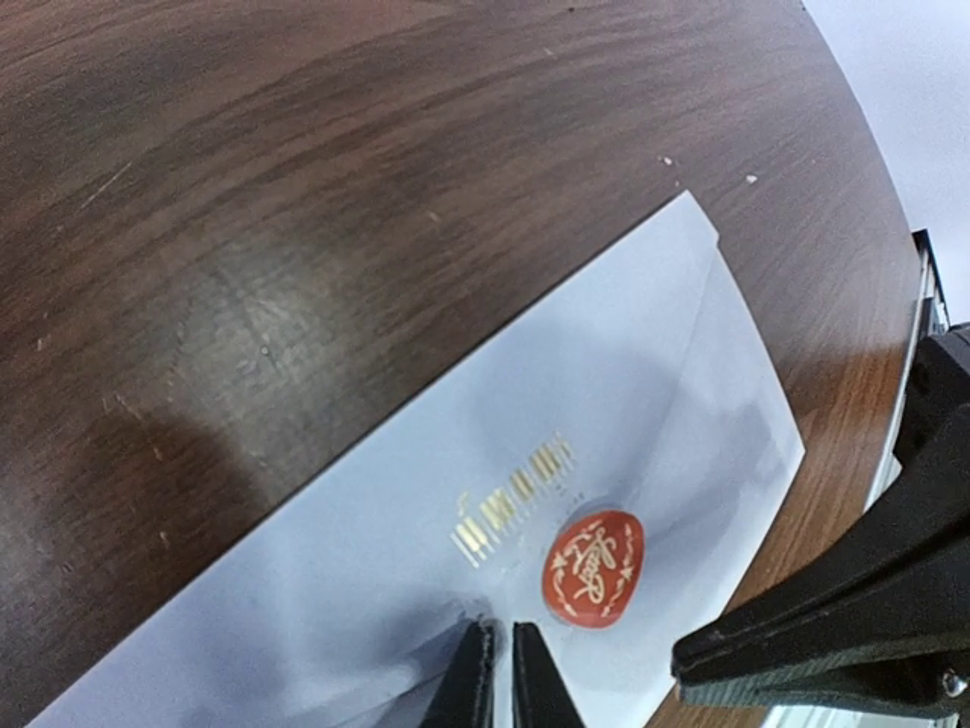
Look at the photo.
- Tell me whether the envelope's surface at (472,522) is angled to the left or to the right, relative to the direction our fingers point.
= to the right
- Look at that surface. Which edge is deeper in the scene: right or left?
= the right edge
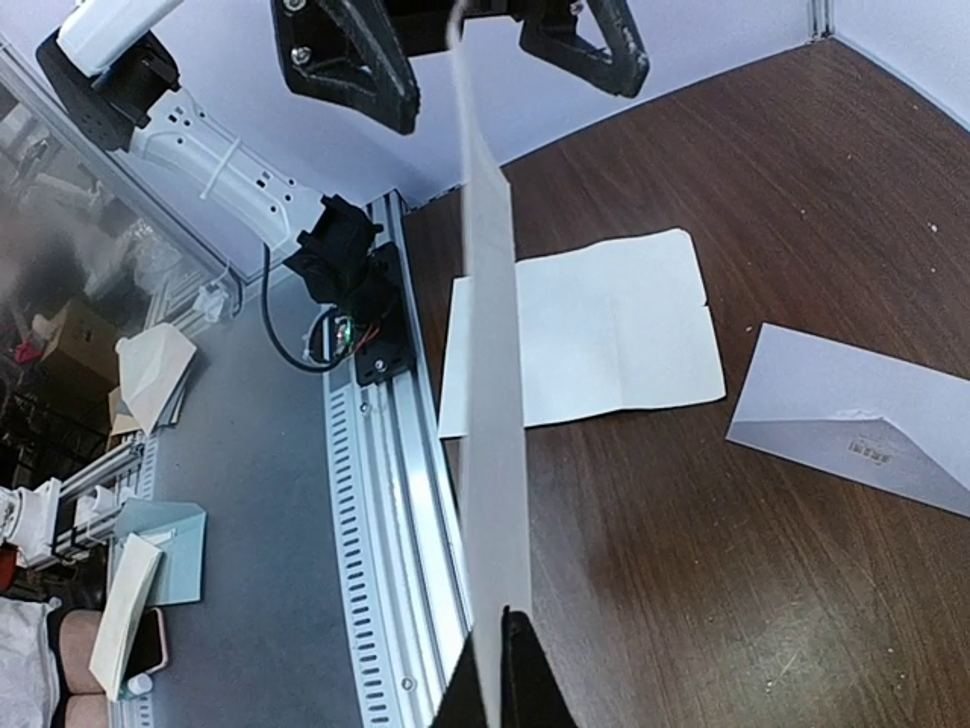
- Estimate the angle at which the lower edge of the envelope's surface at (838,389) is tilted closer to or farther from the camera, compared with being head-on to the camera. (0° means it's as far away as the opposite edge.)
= 27° closer to the camera
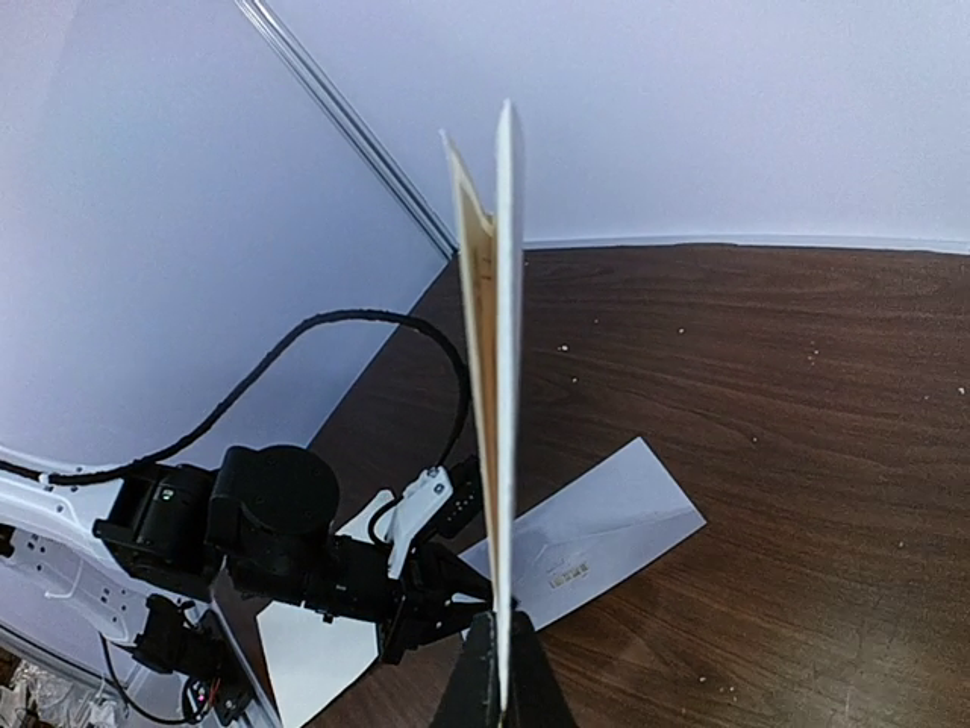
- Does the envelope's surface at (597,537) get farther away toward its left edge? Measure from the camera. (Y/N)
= Y
